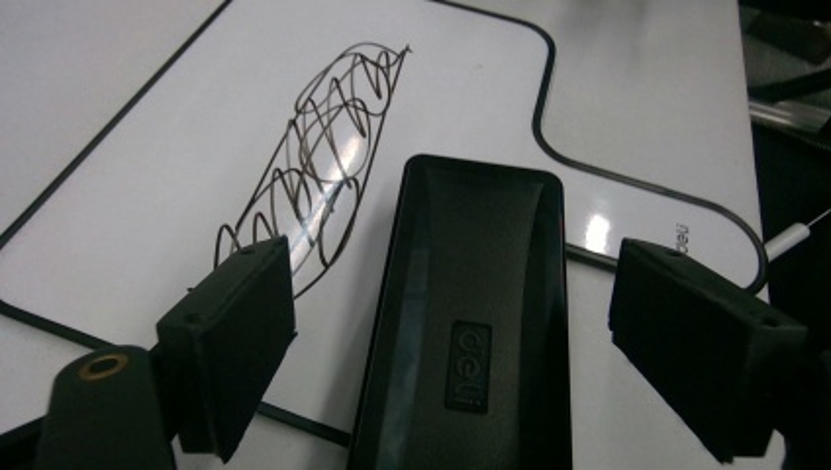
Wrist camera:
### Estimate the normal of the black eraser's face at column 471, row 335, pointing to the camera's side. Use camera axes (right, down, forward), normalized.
[0.05, -0.47, -0.88]

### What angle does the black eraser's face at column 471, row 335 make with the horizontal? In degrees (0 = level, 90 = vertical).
1°.

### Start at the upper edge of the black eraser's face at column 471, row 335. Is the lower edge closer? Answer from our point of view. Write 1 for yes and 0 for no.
1

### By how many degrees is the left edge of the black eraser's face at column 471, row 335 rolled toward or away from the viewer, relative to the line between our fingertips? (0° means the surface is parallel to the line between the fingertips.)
3° toward the viewer.

